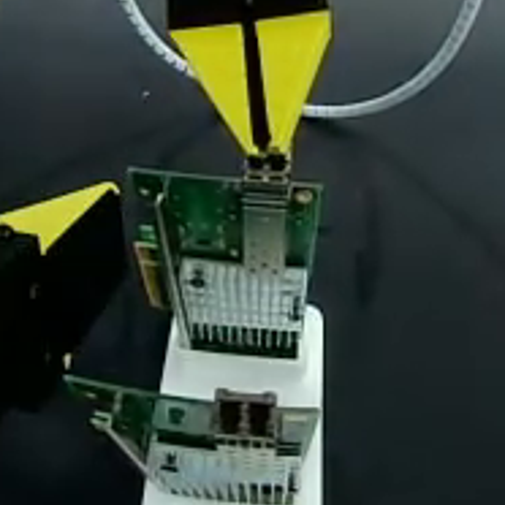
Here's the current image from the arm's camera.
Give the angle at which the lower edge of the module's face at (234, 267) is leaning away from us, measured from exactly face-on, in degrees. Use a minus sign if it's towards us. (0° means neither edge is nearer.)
54
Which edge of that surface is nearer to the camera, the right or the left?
Right.
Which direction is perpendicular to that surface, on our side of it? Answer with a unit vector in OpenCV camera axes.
x=-0.12, y=0.79, z=-0.61
